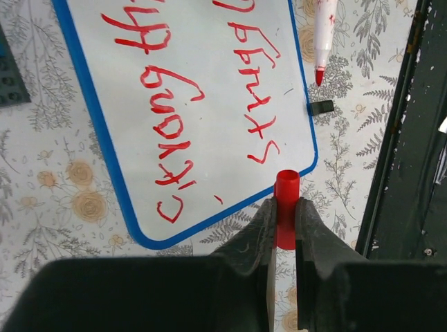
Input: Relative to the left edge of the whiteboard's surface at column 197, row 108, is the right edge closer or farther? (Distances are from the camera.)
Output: farther
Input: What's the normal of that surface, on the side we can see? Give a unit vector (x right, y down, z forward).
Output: [0.63, -0.03, -0.78]
